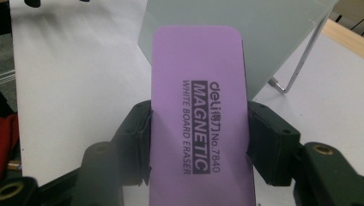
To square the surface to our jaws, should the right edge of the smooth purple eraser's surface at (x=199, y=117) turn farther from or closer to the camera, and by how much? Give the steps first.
Normal (right, down, forward): [-0.02, -0.15, -0.99]
Line between the fingertips: [1.00, 0.01, 0.01]
Result: turn it 2 degrees farther from the camera
